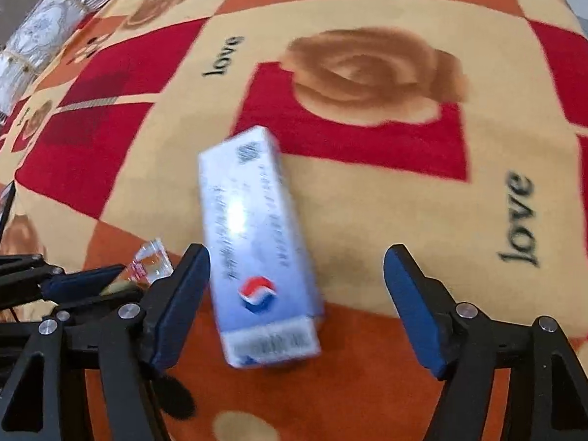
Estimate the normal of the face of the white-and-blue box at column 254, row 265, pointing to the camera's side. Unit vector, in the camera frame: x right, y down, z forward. [-0.29, -0.30, -0.91]
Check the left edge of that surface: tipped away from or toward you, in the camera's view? Away from me.
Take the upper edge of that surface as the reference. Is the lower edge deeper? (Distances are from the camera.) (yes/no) No.
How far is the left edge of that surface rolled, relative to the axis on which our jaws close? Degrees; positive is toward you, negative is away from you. -18
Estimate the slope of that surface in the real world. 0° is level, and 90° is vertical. 2 deg.
